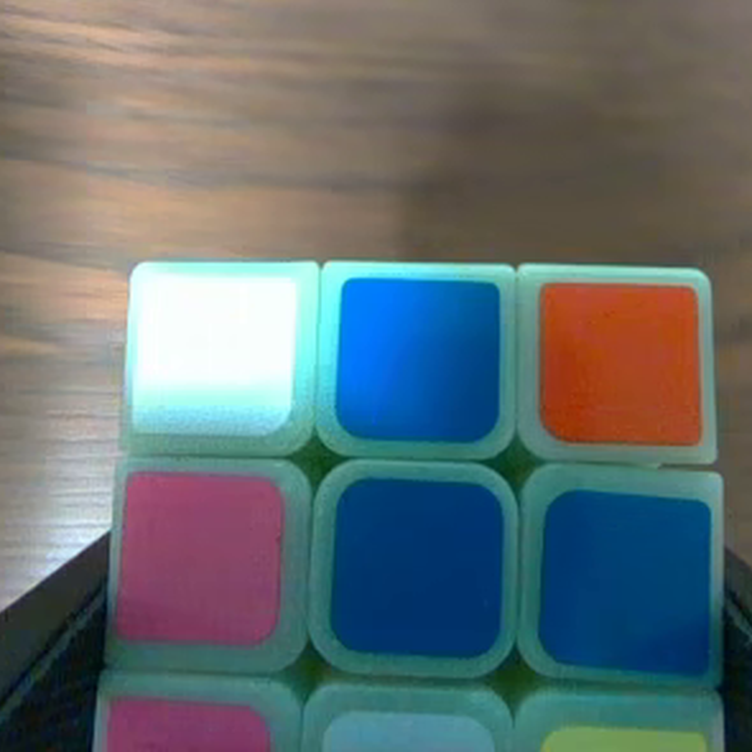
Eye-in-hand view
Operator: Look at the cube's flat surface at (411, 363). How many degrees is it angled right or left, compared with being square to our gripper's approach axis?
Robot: 0 degrees
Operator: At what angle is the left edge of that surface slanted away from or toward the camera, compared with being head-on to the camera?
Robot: 0 degrees
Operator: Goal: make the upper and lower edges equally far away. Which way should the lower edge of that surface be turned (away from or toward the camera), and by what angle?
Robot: turn it 8 degrees away from the camera
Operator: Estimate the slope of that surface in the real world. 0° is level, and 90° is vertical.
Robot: 7 degrees
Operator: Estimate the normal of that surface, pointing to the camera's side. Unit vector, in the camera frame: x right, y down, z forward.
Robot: (-0.04, -0.12, -0.99)
